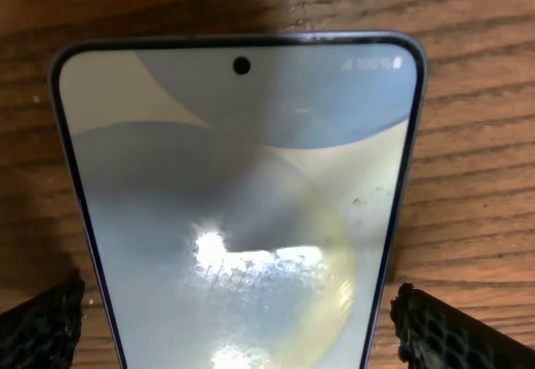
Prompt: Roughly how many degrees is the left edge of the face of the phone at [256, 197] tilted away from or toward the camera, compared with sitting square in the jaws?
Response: Toward by 3 degrees

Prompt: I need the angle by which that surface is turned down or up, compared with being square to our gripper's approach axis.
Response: Up by 2 degrees

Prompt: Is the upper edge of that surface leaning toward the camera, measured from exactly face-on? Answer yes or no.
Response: Yes

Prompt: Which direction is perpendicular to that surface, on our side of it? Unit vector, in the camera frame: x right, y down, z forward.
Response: [0.11, 0.41, -0.91]

